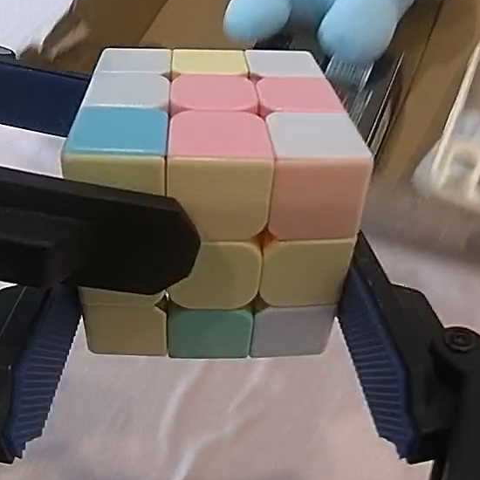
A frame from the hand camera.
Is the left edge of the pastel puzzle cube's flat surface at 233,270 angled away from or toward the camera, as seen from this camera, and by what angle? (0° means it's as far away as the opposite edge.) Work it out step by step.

Normal (right, down, forward): [0.08, 0.68, -0.73]
Result: 6° toward the camera

